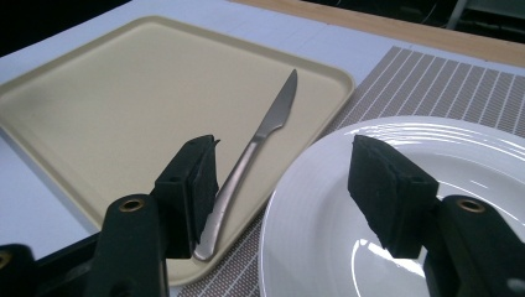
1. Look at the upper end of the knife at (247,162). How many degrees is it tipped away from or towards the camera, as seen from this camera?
Away from the camera by 36°
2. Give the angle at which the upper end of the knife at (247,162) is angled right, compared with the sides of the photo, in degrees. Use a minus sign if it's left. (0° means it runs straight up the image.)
31
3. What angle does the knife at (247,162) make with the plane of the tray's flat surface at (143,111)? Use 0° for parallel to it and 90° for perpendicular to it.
0°
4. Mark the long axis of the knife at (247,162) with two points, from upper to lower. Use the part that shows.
(300,72) and (191,256)
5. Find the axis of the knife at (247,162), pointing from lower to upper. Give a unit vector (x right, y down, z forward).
(0.41, -0.71, 0.57)
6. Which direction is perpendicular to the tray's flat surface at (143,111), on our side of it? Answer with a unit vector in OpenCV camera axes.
(-0.10, -0.65, -0.76)
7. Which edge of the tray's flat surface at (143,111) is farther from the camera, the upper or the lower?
The upper edge
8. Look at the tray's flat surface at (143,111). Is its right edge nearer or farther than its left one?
Nearer
